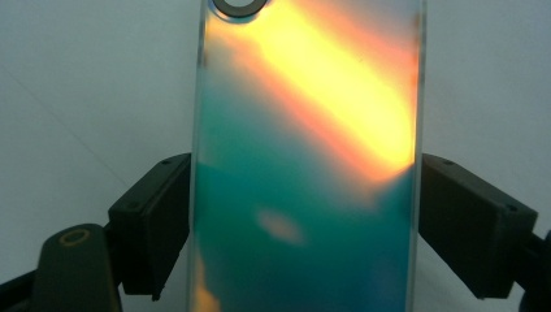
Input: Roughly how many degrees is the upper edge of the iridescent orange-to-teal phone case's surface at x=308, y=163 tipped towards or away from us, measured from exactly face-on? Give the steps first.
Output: Normal (right, down, forward): (-0.04, 0.03, -1.00)
Result: 3 degrees towards
